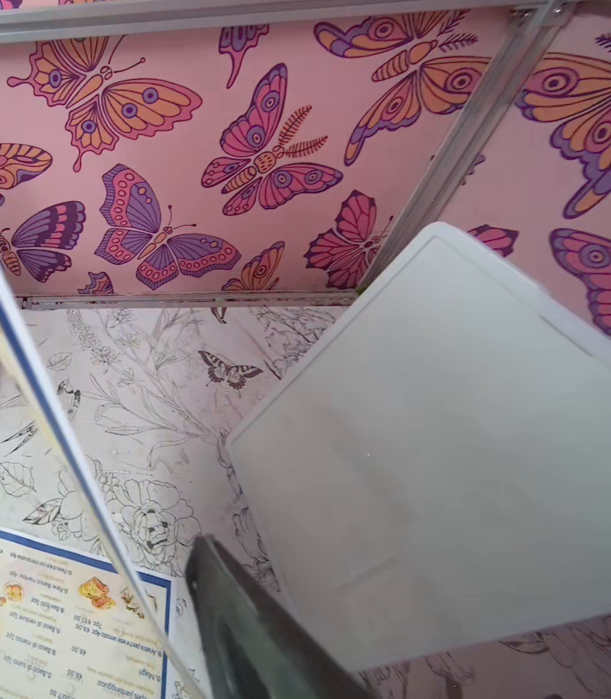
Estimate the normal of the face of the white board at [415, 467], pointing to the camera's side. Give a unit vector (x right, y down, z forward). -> x=-0.72, y=-0.13, z=-0.68
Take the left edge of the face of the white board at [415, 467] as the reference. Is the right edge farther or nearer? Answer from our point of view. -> nearer
